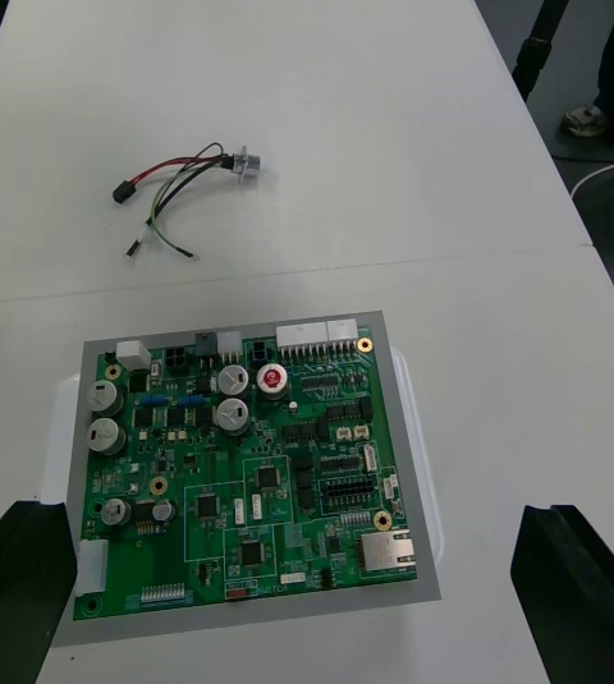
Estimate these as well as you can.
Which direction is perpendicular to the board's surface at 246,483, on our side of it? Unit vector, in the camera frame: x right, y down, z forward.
[-0.03, -0.36, -0.93]

